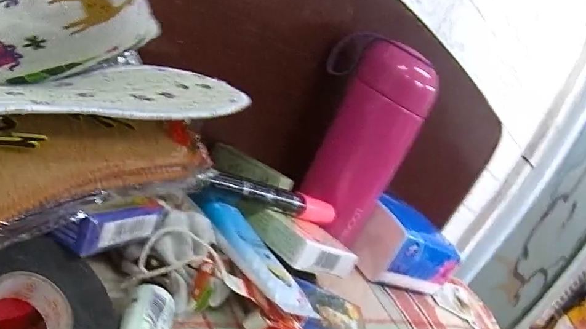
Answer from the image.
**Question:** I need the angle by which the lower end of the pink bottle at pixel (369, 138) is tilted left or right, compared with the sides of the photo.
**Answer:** left by 27°

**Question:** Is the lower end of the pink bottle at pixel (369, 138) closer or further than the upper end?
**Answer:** further

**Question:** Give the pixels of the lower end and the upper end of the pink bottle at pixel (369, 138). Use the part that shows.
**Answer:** (320, 229) and (411, 48)

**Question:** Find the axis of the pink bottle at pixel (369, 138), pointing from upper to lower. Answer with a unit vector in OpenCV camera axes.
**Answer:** x=-0.42, y=0.86, z=0.28

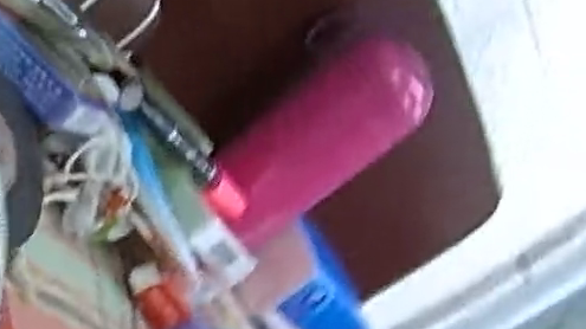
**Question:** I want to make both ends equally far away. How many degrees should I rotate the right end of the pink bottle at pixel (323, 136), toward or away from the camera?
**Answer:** turn it away from the camera by 6°

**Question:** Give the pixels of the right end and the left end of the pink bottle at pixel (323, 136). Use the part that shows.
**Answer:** (419, 55) and (224, 217)

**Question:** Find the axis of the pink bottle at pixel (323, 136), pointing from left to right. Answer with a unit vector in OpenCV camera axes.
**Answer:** x=0.78, y=-0.61, z=-0.15

